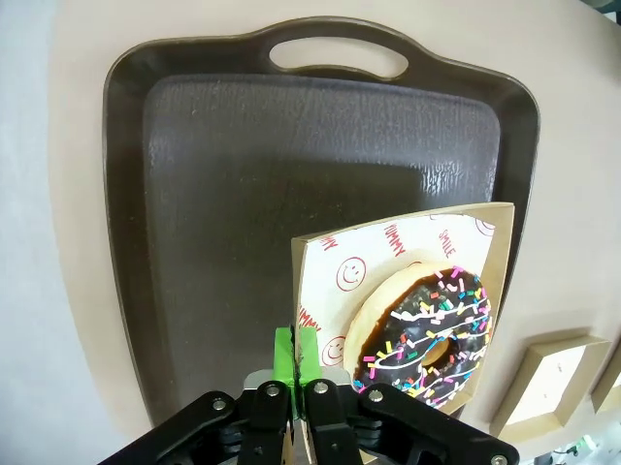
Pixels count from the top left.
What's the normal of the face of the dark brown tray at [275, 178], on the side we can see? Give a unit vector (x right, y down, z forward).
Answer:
(0.10, 0.31, -0.95)
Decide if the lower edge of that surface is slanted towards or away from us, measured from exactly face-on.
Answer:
away
